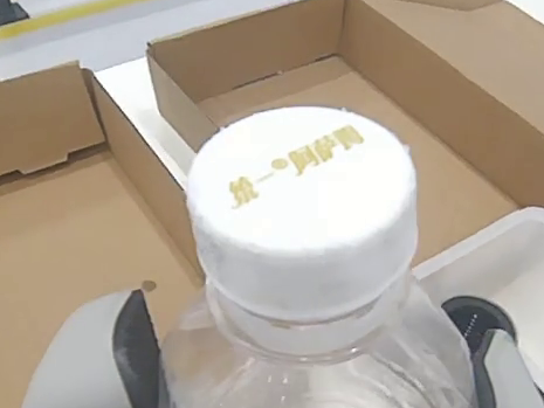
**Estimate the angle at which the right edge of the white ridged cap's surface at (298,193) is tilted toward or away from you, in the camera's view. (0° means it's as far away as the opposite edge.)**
3° toward me

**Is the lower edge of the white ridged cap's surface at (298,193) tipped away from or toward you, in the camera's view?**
Toward me

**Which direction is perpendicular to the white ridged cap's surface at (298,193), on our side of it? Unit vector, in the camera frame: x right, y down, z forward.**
(-0.08, -0.71, -0.70)

